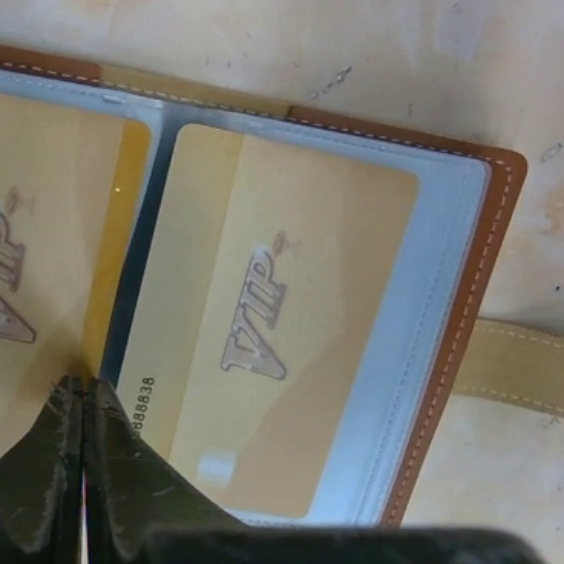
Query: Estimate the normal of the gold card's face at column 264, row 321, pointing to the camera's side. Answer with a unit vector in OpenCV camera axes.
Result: (0.39, 0.26, -0.89)
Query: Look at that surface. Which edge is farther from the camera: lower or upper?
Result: lower
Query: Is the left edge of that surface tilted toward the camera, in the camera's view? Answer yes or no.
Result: yes
